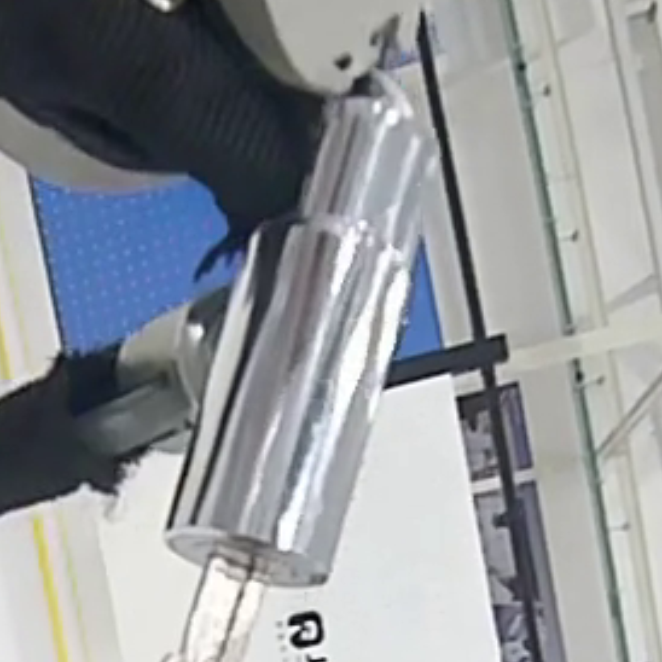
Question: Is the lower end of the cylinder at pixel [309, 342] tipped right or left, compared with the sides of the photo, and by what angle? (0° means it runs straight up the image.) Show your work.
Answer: Ends: lower [239, 574]; upper [388, 77]
Result: Left by 17 deg

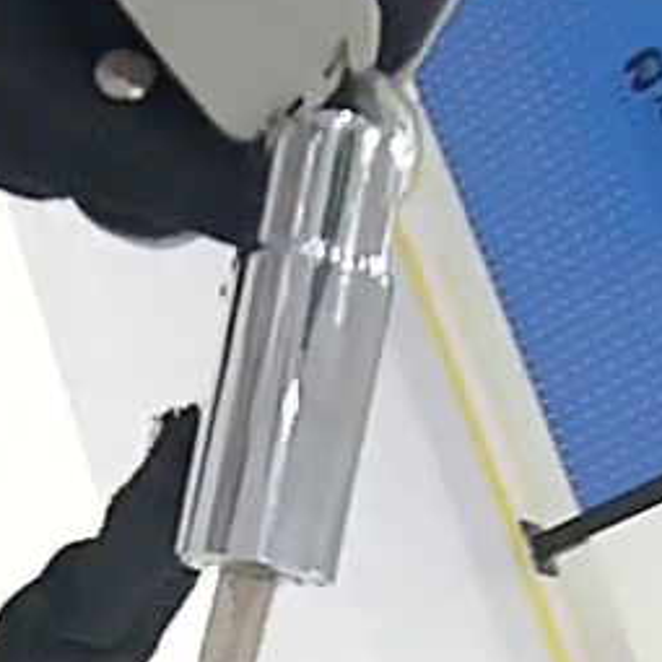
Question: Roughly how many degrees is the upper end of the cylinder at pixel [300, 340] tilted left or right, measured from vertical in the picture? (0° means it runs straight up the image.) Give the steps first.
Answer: Ends: upper [360, 73]; lower [245, 579]
Result: Right by 13 deg

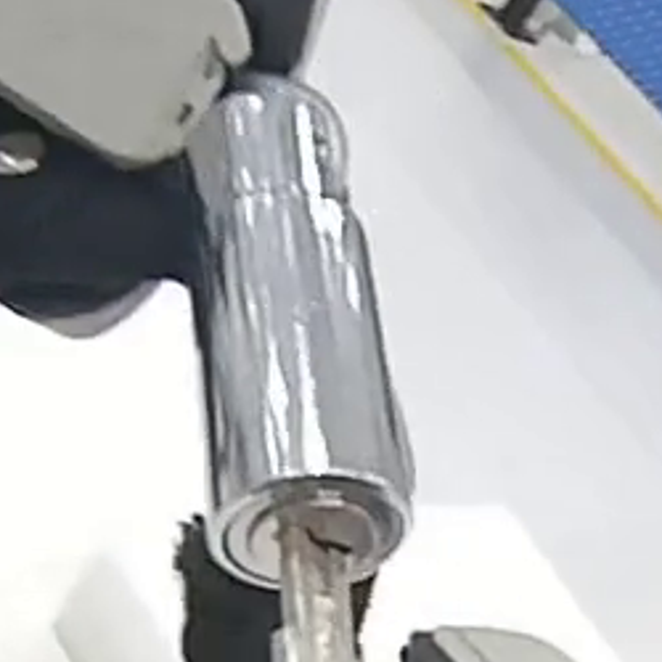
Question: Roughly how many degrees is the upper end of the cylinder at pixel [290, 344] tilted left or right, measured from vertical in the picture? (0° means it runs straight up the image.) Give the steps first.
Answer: Ends: upper [250, 77]; lower [327, 586]
Result: Left by 9 deg

